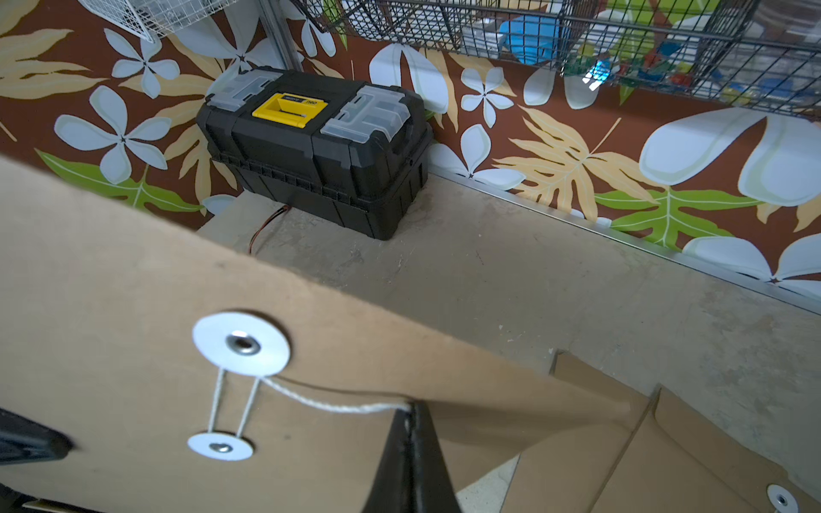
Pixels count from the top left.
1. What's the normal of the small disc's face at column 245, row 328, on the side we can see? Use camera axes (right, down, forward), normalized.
(0.02, 0.58, -0.81)
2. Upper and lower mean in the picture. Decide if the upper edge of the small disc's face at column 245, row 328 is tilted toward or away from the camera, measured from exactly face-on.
Toward
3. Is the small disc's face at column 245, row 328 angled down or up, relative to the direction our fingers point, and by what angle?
9° down
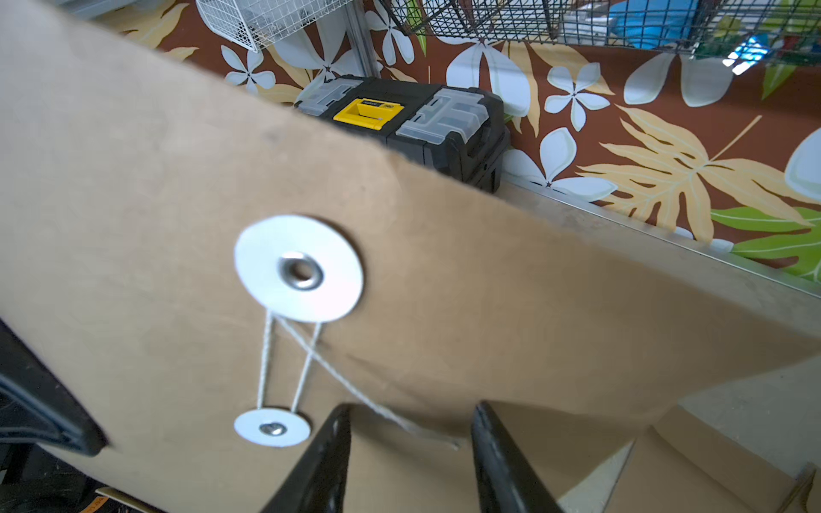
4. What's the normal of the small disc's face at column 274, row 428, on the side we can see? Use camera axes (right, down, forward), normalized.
(-0.09, 0.53, -0.84)
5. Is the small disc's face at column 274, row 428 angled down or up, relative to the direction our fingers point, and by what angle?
6° down
